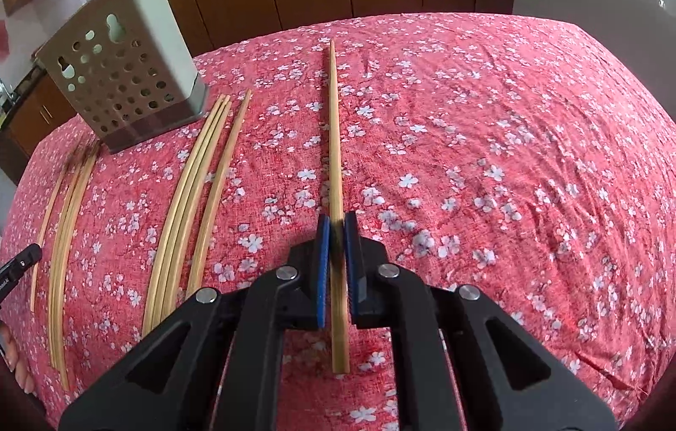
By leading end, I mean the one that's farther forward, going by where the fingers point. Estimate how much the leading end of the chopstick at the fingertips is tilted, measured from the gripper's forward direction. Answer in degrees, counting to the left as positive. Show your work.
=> Ends: upper [332, 39]; lower [340, 373]
Axis, lower to upper (right, down, forward): [-0.03, -0.89, 0.45]
Fingers: [0.00, -0.47, 0.88]
Result: 2
